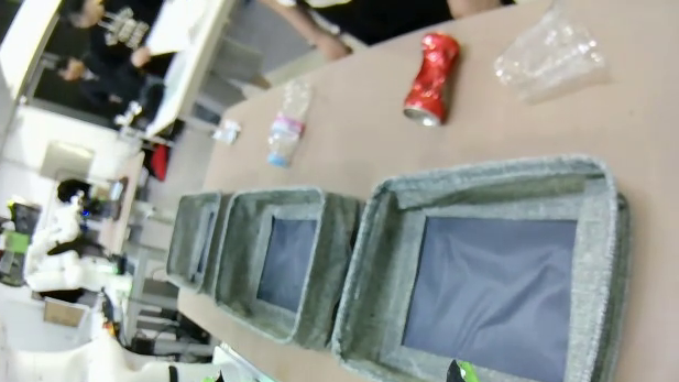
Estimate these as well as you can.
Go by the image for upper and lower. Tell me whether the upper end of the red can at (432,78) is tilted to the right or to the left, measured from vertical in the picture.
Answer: to the right
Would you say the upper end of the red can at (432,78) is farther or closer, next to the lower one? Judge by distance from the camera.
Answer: farther
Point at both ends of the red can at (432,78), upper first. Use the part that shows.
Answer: (443,33) and (420,123)
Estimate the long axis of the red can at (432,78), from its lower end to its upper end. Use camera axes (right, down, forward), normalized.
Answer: x=0.28, y=-0.96, z=0.10
